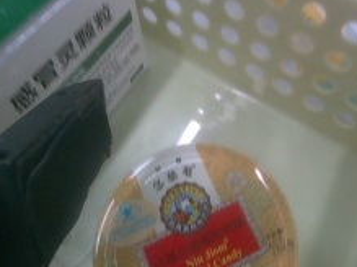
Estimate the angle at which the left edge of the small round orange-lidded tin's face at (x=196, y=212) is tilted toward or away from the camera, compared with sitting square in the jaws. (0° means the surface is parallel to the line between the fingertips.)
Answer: toward by 5 degrees
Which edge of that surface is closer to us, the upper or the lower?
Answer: lower
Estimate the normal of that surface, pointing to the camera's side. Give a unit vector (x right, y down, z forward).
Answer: x=-0.03, y=-0.35, z=-0.94
